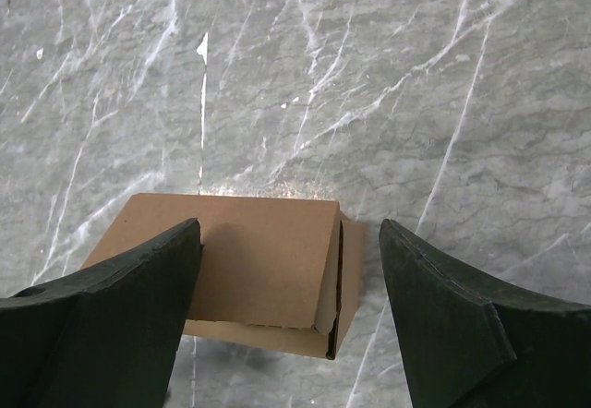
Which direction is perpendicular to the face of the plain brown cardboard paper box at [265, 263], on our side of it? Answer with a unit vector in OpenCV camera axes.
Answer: [-0.24, -0.56, -0.79]
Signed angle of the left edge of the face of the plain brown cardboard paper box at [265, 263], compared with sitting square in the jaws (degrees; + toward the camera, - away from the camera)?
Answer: -12
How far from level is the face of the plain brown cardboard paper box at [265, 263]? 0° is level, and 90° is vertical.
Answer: 31 degrees
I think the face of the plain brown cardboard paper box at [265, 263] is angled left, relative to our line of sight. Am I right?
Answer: Yes
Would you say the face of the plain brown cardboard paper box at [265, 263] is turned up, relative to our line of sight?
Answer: Yes
